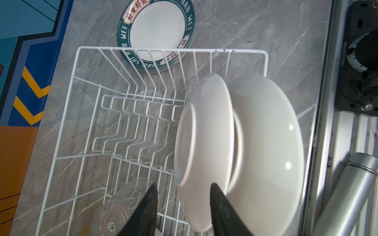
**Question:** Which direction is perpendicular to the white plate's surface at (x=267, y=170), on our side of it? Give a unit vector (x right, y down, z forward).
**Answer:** [-0.65, -0.19, -0.74]

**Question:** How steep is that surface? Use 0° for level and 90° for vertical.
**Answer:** 30°

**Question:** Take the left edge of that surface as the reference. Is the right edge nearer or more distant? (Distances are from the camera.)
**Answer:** nearer

